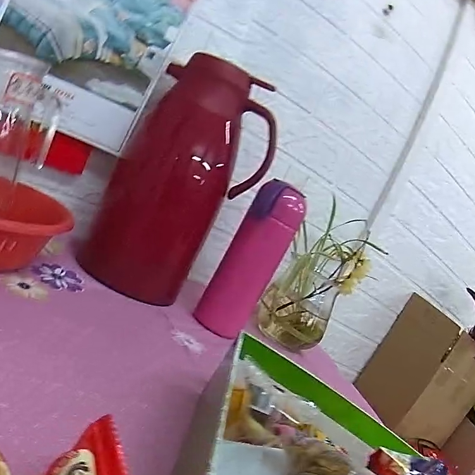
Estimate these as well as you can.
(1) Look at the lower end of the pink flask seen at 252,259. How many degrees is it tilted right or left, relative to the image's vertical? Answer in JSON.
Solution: {"direction": "left", "degrees": 29}
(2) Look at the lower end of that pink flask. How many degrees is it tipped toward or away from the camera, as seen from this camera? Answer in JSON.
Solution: {"direction": "away", "degrees": 10}
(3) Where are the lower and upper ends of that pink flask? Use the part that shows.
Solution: 211,332 and 291,185
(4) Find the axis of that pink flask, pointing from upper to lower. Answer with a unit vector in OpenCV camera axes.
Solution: [-0.47, 0.87, 0.14]
